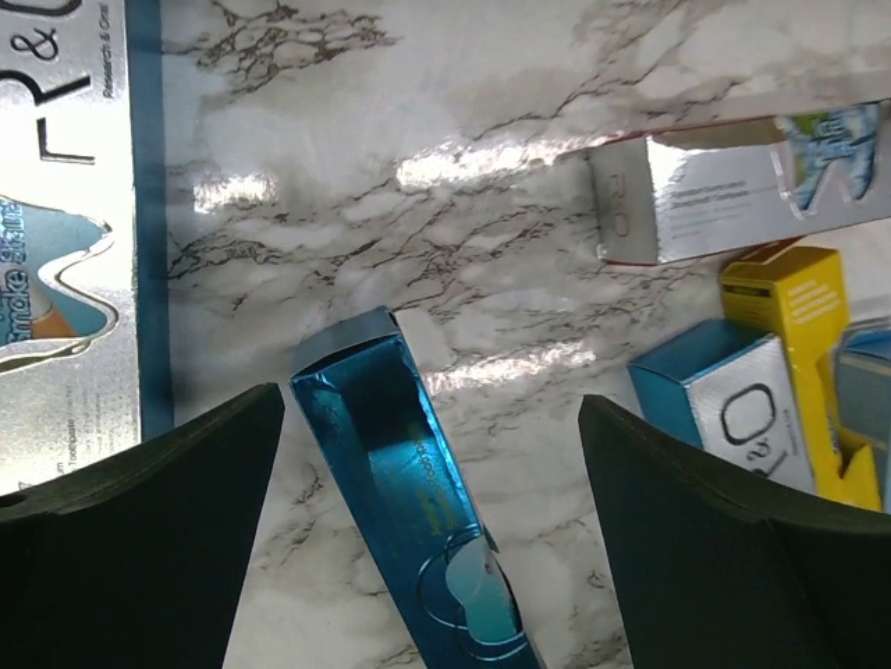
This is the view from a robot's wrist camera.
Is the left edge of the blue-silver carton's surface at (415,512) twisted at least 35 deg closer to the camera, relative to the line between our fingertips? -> no
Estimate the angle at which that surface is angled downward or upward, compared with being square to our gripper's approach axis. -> up by 37 deg
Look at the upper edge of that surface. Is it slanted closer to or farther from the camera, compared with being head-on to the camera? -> closer
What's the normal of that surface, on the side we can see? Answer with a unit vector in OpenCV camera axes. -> [0.24, 0.20, -0.95]
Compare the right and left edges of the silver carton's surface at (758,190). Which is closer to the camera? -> left
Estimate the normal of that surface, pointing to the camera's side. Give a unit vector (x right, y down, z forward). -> [0.23, 0.20, -0.95]
